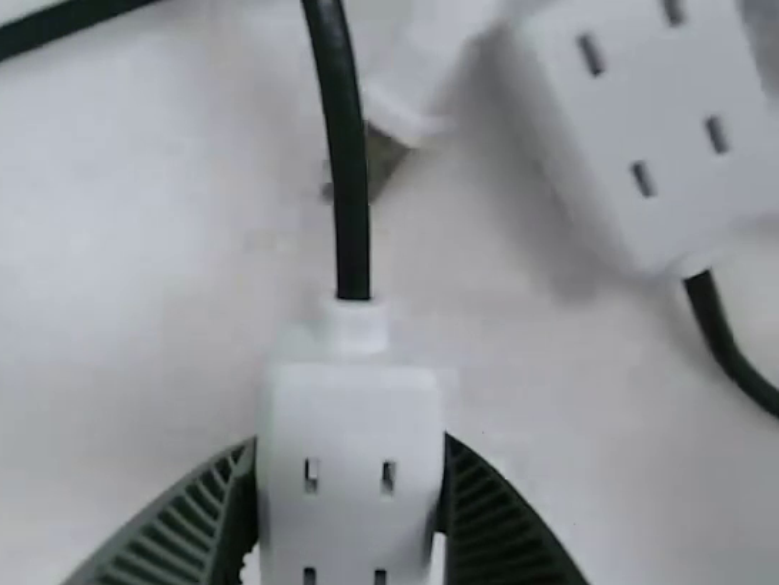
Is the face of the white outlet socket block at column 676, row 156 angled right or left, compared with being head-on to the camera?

right

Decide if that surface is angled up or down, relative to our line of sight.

down

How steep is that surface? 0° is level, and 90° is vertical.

3 degrees

